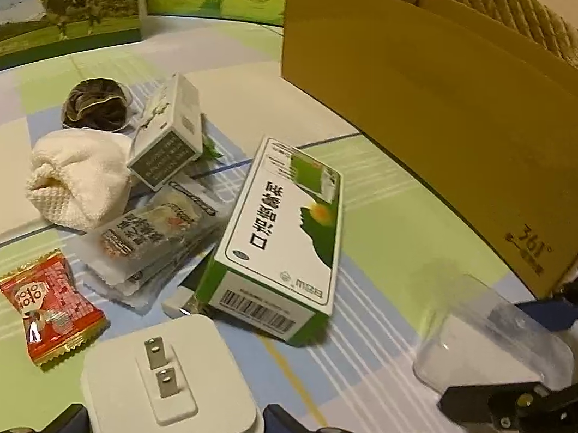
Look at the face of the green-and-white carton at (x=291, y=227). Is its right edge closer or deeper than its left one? Deeper.
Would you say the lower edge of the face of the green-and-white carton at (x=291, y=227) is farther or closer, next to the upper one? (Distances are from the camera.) Closer.
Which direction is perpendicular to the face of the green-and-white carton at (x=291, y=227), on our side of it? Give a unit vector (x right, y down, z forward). x=0.44, y=-0.66, z=-0.60
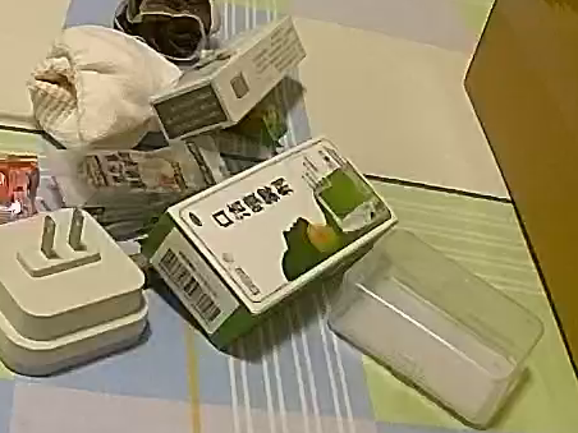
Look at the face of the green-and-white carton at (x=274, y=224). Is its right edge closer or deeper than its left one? Deeper.
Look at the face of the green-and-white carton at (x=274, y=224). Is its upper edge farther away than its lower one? Yes.
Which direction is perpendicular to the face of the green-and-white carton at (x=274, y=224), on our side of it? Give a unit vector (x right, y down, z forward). x=0.50, y=-0.56, z=-0.66
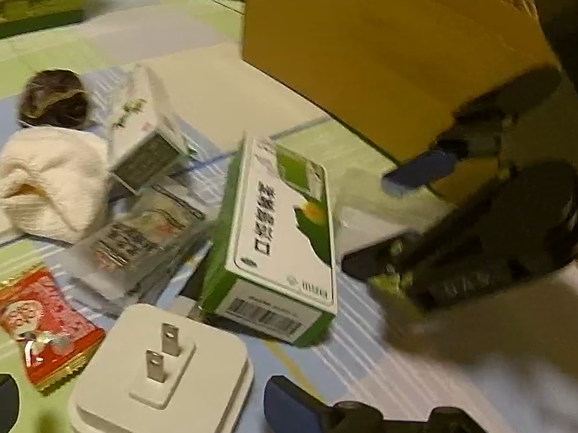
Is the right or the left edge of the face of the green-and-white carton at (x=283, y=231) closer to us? Left.
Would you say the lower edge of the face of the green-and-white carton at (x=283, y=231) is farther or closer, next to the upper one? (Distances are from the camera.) Closer.
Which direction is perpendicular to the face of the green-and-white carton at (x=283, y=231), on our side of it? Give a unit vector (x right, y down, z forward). x=0.48, y=-0.66, z=-0.57
